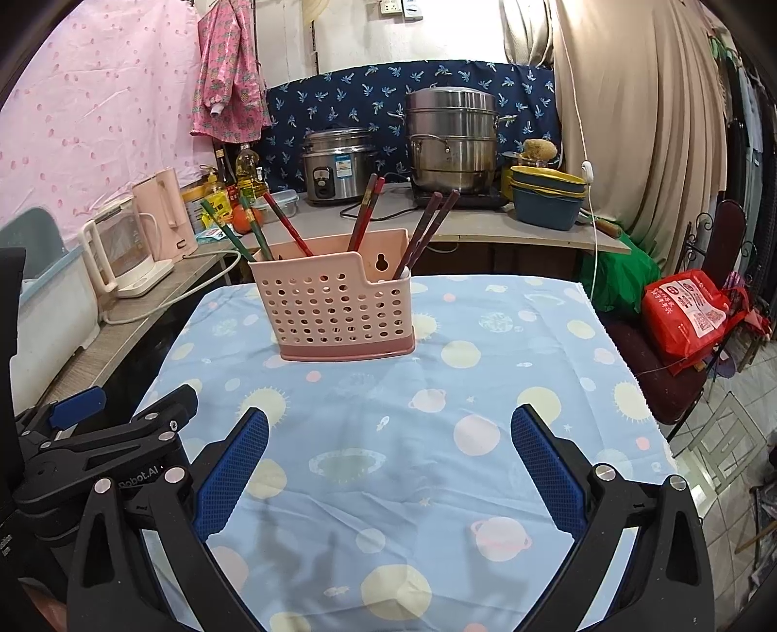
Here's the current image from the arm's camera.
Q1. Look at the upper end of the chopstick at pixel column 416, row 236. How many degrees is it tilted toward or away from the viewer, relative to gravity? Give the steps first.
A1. Ends: upper column 439, row 192; lower column 394, row 280
Axis, lower to upper (right, down, forward): [0.29, -0.51, -0.81]
Up: [-0.08, -0.82, -0.57]
Result: 23° toward.

